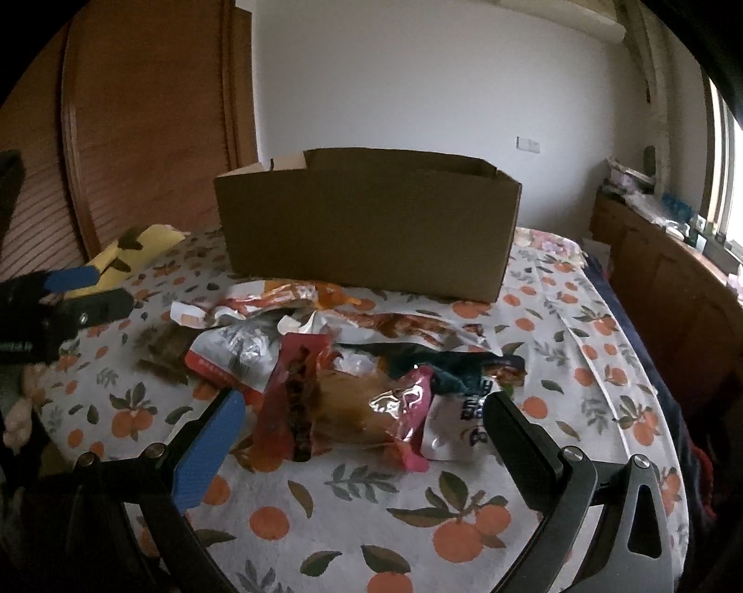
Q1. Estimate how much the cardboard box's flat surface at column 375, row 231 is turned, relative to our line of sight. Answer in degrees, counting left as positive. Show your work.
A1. Normal (right, down, forward): x=-0.21, y=0.57, z=-0.79
Result: 12

